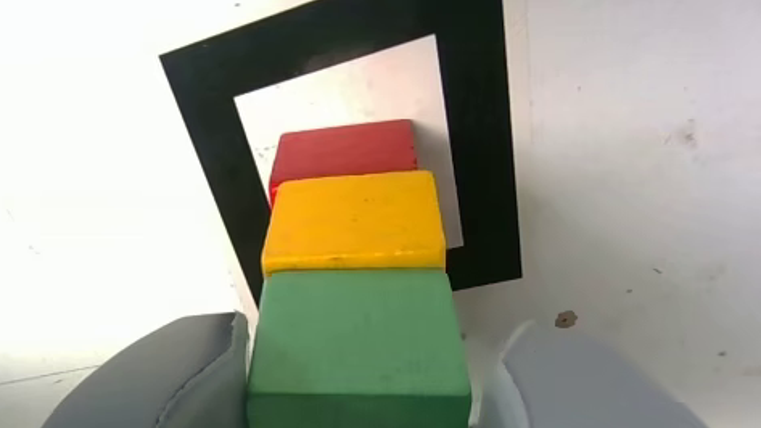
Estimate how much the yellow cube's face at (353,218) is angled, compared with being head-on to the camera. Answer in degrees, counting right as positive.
-5
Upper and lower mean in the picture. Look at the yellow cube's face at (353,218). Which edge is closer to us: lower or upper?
lower
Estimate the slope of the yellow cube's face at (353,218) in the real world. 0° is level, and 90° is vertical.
89°
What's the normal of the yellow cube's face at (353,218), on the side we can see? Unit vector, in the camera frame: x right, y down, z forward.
x=-0.02, y=-0.88, z=-0.47
